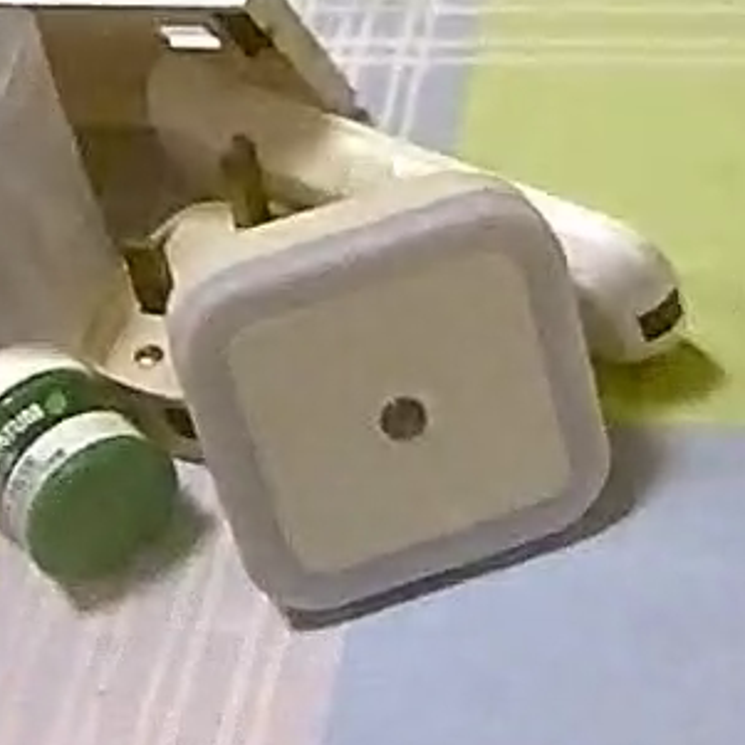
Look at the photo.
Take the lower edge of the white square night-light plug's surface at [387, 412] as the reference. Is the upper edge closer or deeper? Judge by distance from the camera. closer
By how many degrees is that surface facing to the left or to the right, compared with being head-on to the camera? right by 14°
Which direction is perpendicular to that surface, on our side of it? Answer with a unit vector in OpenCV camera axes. [0.21, 0.45, -0.87]
